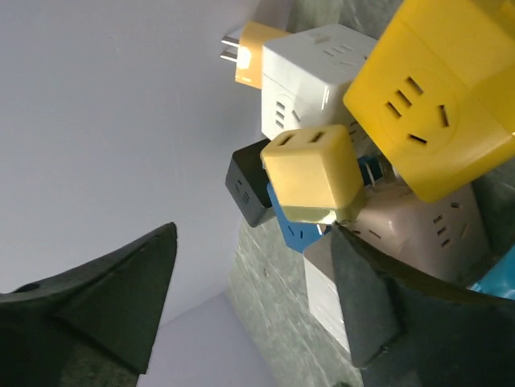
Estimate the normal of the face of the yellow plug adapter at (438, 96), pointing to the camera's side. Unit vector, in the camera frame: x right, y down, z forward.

x=-0.83, y=0.39, z=-0.41

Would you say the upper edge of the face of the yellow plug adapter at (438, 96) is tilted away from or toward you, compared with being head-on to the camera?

toward

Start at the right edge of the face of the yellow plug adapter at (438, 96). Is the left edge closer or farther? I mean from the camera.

farther

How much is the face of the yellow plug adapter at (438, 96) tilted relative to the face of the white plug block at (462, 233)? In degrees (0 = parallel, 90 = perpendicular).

87 deg

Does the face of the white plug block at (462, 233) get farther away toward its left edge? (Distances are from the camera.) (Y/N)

N

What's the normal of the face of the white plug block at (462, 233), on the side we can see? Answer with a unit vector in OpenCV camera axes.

x=0.41, y=0.06, z=-0.91

